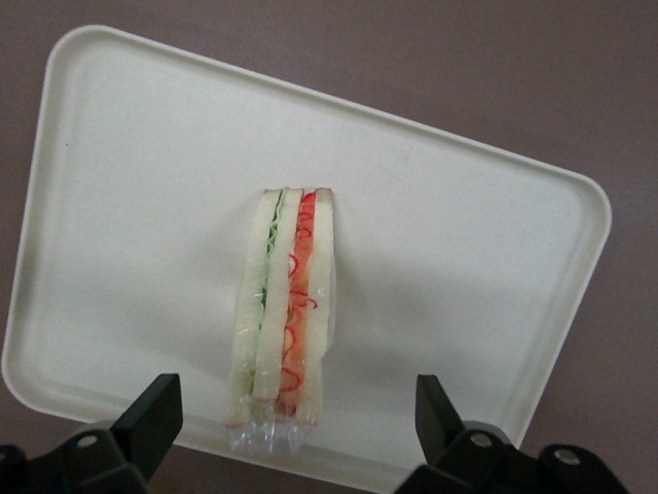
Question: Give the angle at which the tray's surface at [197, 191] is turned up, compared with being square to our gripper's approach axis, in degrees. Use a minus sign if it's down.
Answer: -1

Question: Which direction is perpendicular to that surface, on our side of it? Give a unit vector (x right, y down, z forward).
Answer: (0.01, 0.16, -0.99)

